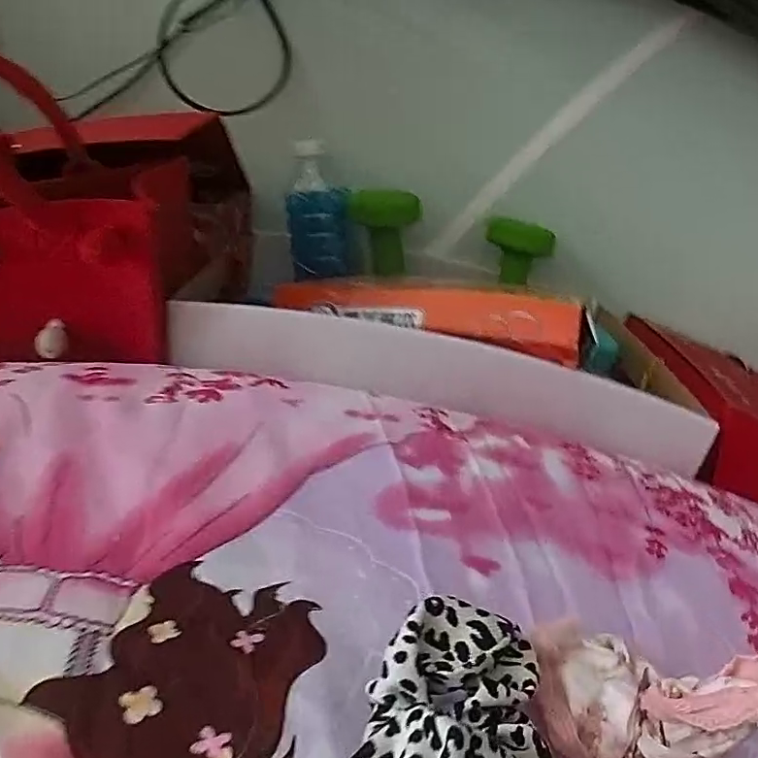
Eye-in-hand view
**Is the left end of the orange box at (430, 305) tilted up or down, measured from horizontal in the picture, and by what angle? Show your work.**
Ends: left (274, 293); right (583, 335)
Result: up by 8 degrees

